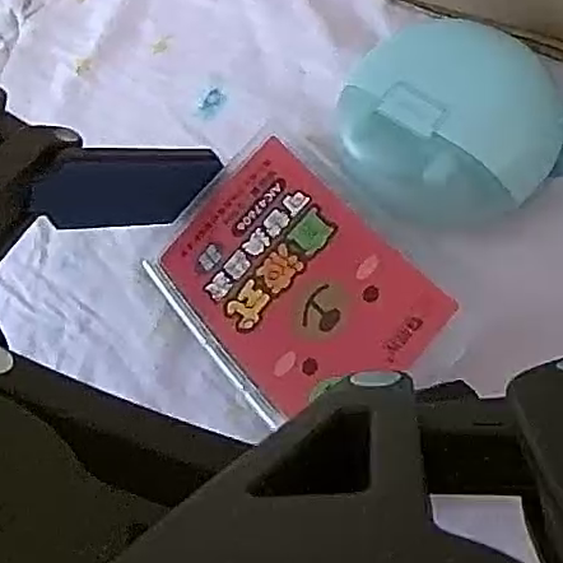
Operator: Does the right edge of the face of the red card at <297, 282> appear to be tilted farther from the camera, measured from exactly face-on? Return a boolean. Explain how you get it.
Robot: Normal (right, down, forward): (-0.48, -0.44, -0.76)
Result: False
